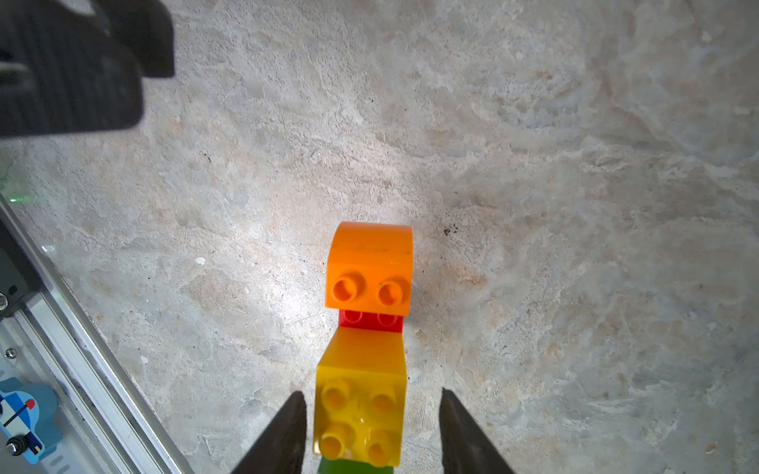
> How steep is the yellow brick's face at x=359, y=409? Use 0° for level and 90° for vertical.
4 degrees.
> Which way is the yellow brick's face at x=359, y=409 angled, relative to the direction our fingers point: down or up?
Up.
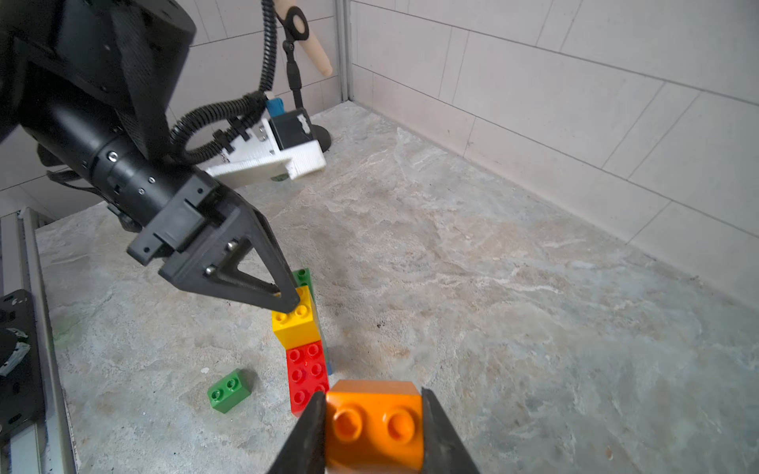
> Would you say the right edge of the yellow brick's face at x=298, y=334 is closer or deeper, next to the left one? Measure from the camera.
Deeper.
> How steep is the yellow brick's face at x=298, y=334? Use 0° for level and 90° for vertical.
90 degrees.
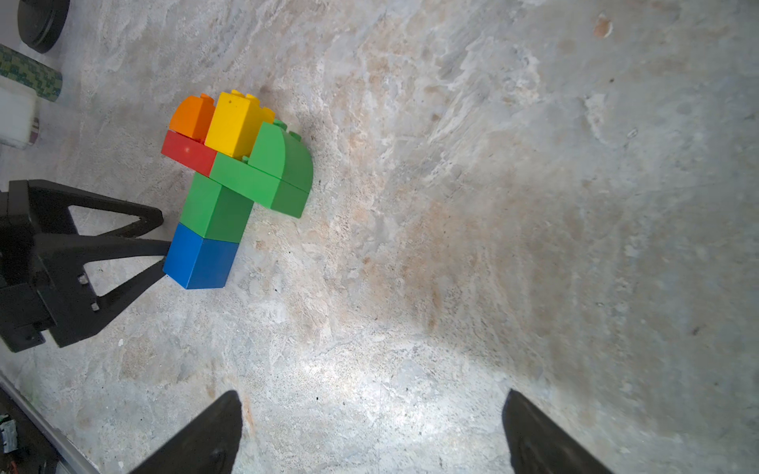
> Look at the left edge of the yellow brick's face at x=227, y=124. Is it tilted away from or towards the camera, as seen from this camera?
Away.
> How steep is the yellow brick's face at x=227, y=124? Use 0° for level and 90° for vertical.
3 degrees.
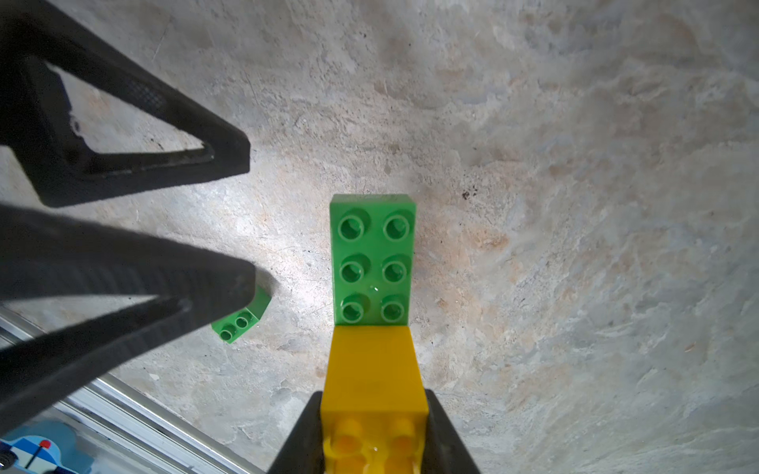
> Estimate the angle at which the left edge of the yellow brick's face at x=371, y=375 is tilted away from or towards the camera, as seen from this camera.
Towards by 2 degrees.
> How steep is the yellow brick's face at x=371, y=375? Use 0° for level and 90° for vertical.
90 degrees.
